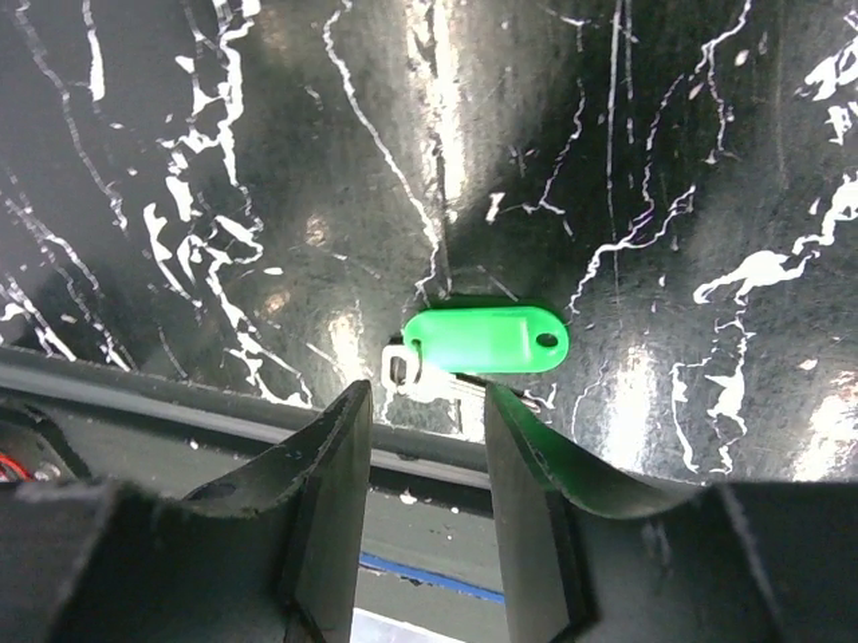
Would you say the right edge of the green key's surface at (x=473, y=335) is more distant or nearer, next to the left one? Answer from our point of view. nearer
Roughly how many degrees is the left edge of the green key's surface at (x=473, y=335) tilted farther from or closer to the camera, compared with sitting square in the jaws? farther by 23°
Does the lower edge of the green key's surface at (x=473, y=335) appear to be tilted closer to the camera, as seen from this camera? no
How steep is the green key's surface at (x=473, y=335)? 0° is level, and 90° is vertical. 7°
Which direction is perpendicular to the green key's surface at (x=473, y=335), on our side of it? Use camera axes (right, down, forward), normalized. x=-0.39, y=0.47, z=-0.79
